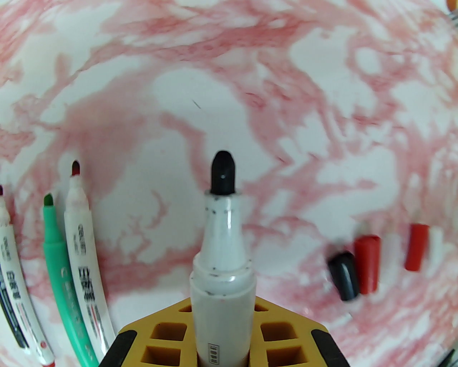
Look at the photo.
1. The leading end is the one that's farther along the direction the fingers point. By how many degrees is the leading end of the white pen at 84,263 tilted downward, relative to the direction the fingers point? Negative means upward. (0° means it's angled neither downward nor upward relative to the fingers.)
-59
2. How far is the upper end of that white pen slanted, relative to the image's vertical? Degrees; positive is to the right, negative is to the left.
-10
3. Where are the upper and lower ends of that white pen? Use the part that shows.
75,160 and 112,360
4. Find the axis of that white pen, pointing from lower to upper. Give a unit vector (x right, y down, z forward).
x=-0.10, y=-0.99, z=0.07
